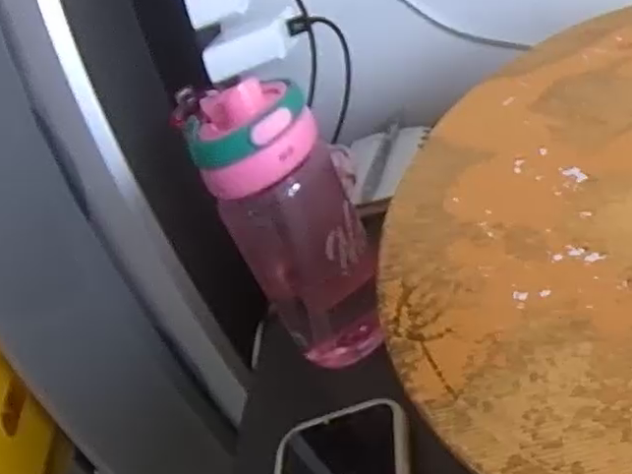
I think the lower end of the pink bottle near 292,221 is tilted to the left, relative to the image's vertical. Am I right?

No.

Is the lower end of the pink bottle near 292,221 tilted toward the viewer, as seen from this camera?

No.

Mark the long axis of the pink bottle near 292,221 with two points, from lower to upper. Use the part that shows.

357,360 and 238,78

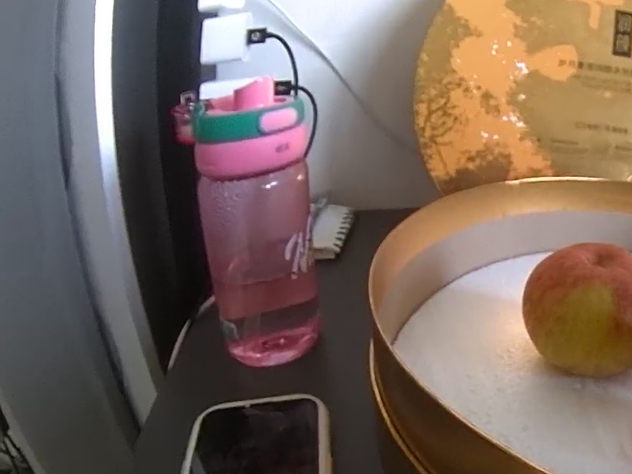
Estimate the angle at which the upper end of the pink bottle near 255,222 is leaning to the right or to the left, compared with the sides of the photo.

5 deg left.

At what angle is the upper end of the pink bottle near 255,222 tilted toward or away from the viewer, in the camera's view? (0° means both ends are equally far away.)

19 deg toward.

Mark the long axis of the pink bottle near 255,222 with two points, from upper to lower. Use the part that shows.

250,79 and 276,365

